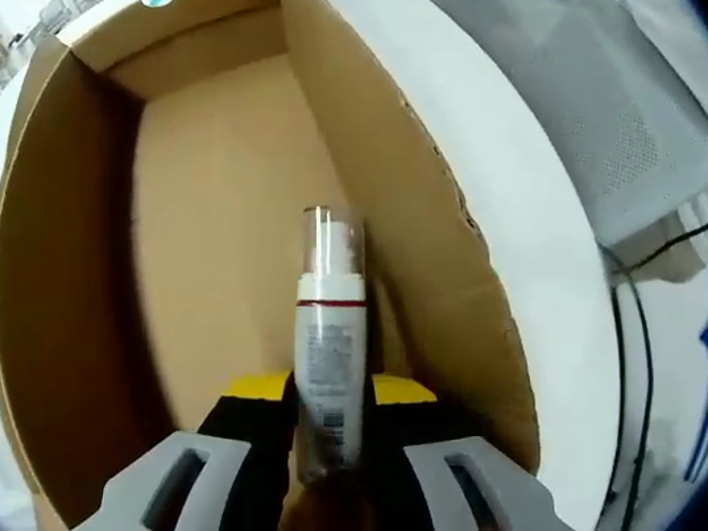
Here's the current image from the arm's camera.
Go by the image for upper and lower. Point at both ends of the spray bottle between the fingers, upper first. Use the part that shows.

[333, 207] and [328, 484]

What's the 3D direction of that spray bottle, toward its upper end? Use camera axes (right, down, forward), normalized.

(-0.01, -0.95, 0.31)

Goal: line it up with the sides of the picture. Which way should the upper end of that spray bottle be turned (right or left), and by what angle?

Turn it left by 1 degree.

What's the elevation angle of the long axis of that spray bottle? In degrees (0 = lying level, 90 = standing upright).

7 degrees.

